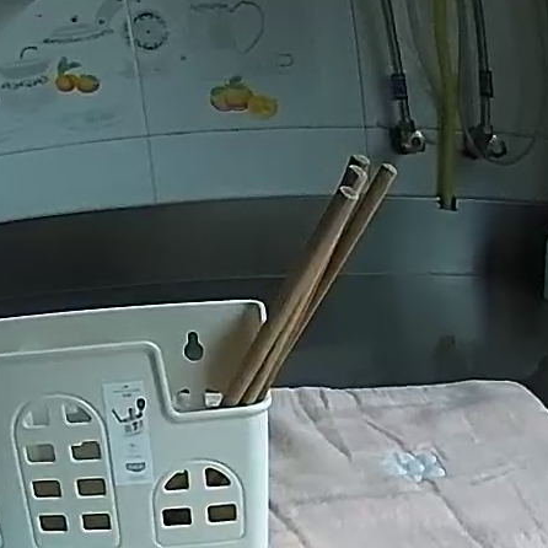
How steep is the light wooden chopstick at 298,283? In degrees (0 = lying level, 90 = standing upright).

55 degrees

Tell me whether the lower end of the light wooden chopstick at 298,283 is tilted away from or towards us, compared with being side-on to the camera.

away

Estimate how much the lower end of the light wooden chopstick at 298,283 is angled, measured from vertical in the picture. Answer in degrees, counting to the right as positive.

-30

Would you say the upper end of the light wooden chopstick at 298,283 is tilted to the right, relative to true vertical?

yes

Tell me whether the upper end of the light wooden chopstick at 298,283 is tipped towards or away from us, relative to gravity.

towards

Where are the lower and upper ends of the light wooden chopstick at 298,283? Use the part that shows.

226,406 and 368,159

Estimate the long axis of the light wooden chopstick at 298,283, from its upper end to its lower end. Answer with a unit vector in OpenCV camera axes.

x=-0.40, y=0.73, z=0.55

